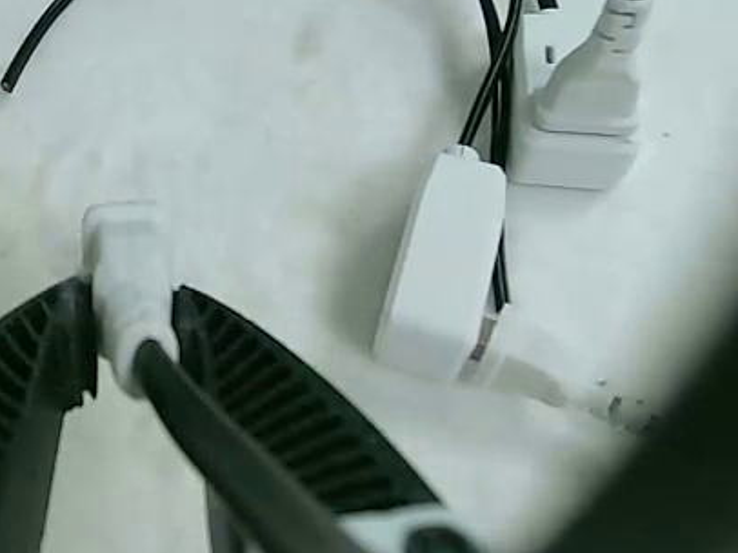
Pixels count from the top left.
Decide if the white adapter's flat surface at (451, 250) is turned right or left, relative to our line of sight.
right

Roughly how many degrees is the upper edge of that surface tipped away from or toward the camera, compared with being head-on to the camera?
away from the camera by 24°

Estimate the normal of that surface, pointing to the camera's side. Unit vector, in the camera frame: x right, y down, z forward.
[0.11, -0.37, -0.92]

